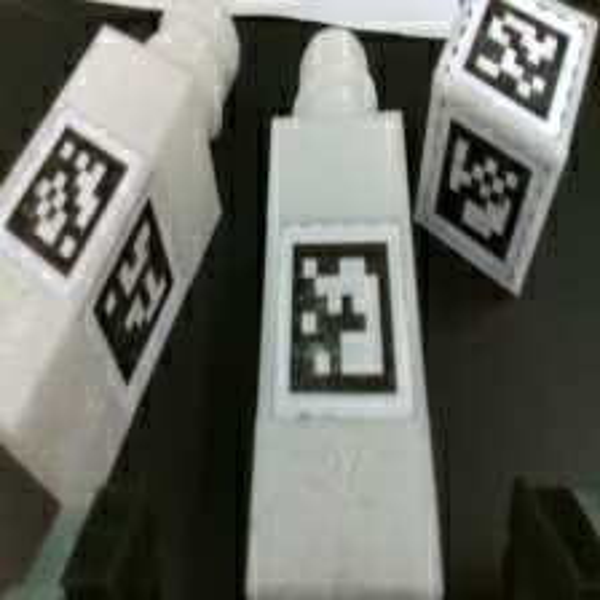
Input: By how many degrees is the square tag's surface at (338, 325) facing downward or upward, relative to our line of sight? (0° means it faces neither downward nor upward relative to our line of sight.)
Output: 32° upward.
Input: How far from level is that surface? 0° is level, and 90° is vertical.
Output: 1°.
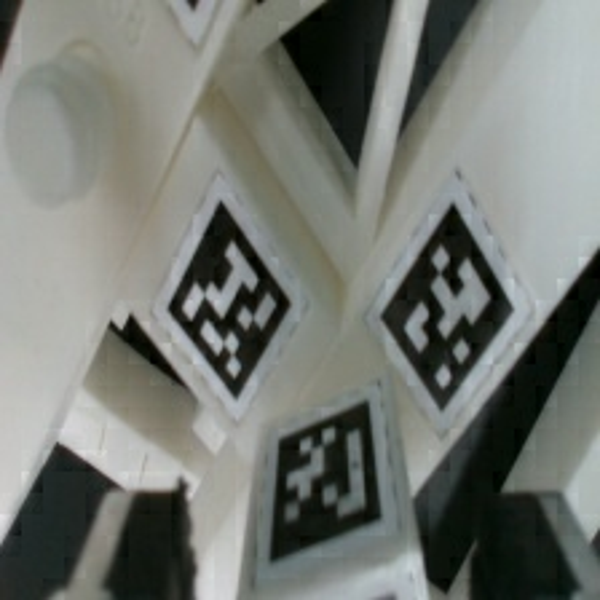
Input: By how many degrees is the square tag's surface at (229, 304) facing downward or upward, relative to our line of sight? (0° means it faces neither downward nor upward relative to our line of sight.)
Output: 26° downward.
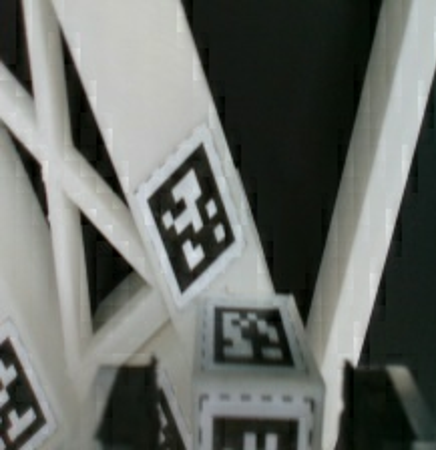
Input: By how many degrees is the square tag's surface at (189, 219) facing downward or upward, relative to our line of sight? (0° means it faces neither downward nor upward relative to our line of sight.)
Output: 15° downward.
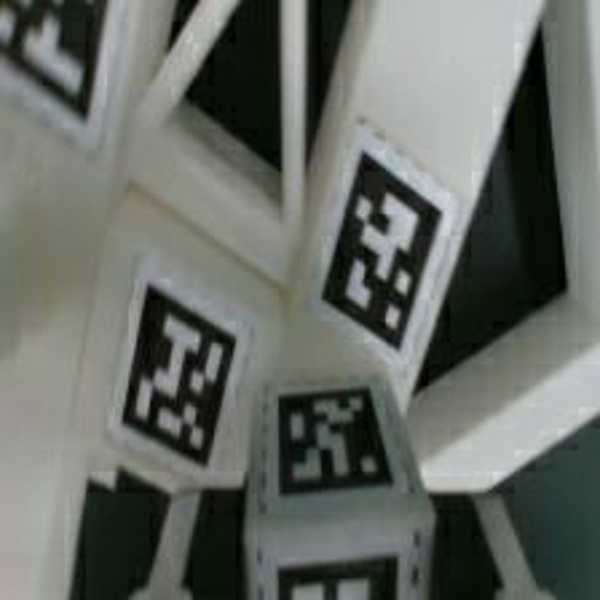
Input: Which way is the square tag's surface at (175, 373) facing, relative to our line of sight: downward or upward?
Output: Downward.
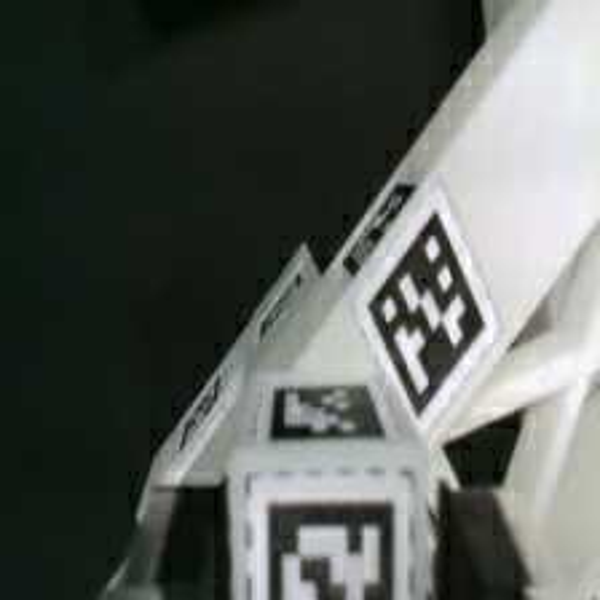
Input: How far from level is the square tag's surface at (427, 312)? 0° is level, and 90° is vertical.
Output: 2°.
